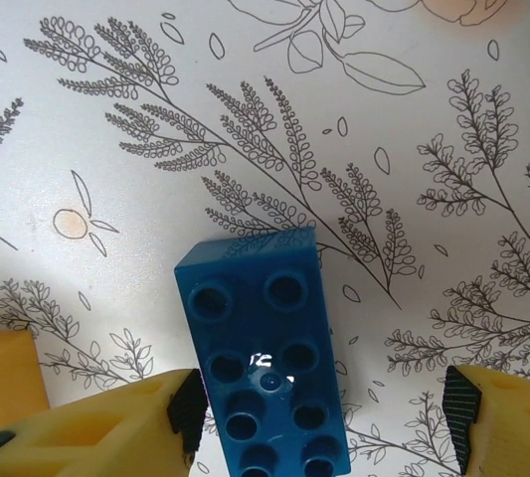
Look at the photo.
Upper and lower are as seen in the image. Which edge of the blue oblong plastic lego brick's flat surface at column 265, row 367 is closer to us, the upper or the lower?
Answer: Upper.
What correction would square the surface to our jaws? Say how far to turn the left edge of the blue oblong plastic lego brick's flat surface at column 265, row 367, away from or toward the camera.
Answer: Turn it 2 degrees away from the camera.
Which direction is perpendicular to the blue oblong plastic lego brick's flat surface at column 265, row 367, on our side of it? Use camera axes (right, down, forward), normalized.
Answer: (-0.09, 0.23, -0.97)
